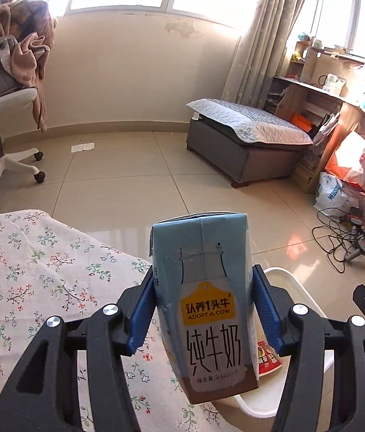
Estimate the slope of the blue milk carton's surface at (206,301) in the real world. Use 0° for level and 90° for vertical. 43 degrees
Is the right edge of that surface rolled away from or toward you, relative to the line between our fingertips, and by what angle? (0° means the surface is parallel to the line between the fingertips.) 7 degrees away
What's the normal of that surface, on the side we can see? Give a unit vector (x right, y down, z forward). [0.03, -0.11, -0.99]
